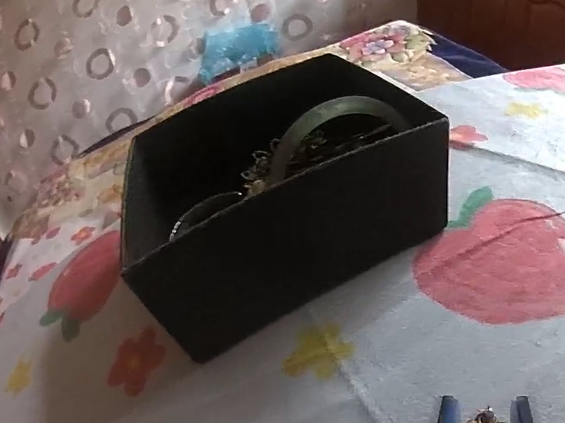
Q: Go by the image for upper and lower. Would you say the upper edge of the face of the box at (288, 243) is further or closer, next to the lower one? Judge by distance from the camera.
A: closer
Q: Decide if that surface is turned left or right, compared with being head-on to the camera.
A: right
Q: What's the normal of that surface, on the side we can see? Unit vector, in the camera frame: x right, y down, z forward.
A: x=0.31, y=0.50, z=-0.81
